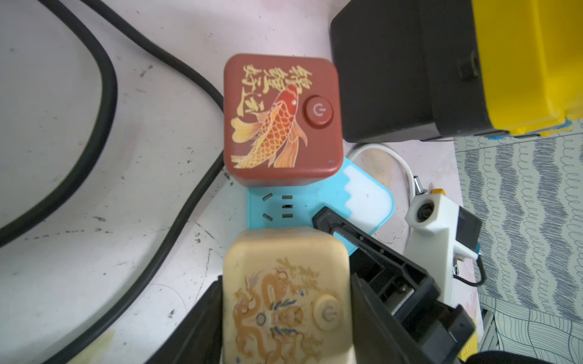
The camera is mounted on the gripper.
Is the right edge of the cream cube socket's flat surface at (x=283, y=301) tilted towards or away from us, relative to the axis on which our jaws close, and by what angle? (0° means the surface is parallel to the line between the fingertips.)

Away from us by 6 degrees

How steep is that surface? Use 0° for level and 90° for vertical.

29 degrees

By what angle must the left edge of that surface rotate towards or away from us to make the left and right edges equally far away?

Turn it away from us by 5 degrees

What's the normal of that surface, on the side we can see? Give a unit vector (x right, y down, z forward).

[0.13, -0.23, -0.96]

